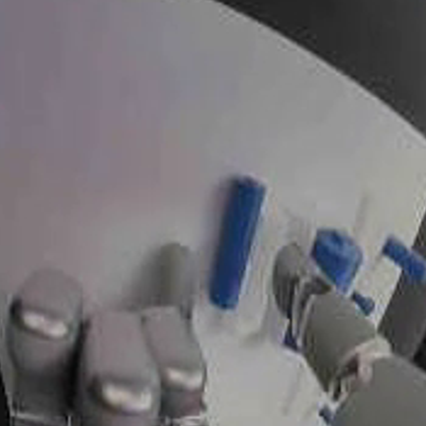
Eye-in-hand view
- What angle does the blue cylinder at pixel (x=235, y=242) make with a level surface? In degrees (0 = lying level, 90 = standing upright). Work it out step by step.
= Ends: lower (x=220, y=307); upper (x=251, y=177)
Axis, upper to lower (right, down, forward): x=-0.23, y=0.93, z=0.30
Up: x=0.58, y=0.37, z=-0.73
Result: 1°
